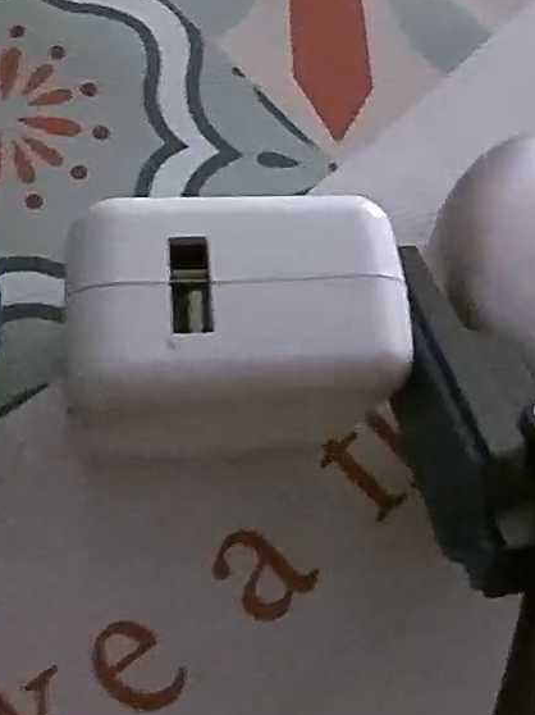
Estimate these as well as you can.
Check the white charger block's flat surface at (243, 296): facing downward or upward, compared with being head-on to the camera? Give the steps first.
Normal (right, down, forward): (0.17, -0.22, -0.96)
Result: Upward.

